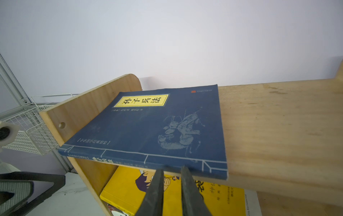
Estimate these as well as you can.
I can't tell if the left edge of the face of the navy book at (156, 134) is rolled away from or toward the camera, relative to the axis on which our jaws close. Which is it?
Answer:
away
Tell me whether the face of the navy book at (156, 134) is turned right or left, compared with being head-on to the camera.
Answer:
left
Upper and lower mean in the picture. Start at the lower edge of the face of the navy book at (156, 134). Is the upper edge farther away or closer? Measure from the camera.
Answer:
farther away
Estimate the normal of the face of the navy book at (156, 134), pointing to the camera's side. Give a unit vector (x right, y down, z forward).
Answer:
[-0.20, -0.82, -0.53]
